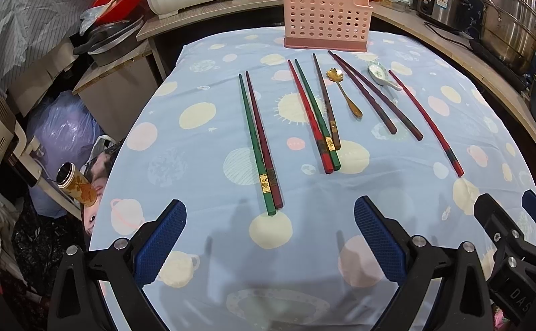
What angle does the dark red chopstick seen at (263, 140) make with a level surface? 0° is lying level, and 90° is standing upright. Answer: 0°.
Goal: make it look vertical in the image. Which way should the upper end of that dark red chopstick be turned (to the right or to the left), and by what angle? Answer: Turn it 14° right.
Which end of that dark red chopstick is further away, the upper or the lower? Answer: Upper.
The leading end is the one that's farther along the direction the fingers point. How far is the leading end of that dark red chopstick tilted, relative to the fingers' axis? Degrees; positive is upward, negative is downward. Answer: 31
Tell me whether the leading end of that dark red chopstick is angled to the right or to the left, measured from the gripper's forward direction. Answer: Left.
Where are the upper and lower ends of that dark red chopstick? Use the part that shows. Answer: (246, 71) and (280, 208)
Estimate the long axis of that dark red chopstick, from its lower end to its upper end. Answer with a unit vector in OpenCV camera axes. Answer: x=-0.19, y=-0.79, z=0.58
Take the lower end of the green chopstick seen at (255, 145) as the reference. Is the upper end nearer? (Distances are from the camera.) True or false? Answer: False.
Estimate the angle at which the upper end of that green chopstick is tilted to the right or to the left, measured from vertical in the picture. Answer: 13° left.
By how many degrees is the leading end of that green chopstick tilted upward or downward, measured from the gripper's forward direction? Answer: 30° up.
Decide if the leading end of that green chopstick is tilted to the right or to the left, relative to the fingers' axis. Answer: Left.
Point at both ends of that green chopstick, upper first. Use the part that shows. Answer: (239, 74) and (272, 215)
